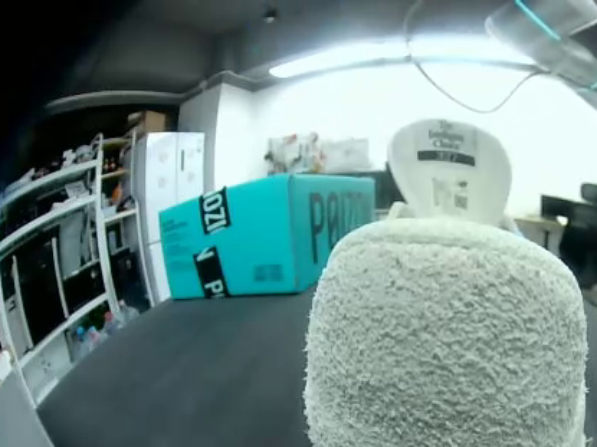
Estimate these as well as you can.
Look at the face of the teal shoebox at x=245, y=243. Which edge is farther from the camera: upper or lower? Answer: lower
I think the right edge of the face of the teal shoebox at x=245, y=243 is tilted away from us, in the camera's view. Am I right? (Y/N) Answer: N
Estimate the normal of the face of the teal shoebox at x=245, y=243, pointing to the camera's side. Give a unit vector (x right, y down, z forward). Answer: x=-0.45, y=0.13, z=-0.88
